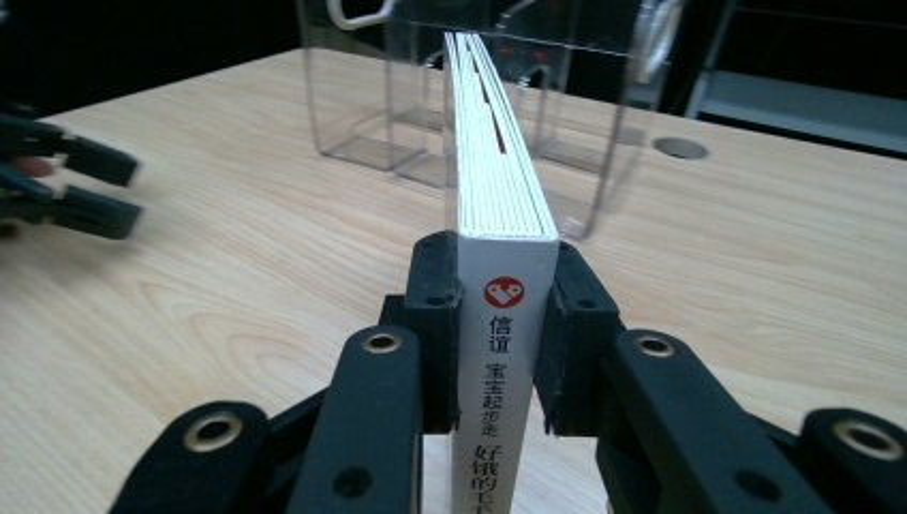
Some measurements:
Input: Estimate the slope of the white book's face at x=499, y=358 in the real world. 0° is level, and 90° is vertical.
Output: 81°
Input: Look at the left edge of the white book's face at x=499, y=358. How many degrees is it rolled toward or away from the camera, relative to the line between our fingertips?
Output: Toward by 2°
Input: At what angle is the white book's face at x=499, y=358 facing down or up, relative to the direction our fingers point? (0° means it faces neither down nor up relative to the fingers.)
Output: Down by 10°
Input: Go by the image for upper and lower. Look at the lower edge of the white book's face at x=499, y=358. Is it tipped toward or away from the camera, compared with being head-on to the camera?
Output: Away
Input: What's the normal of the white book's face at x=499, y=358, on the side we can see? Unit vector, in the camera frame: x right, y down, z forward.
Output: x=0.05, y=0.48, z=-0.88
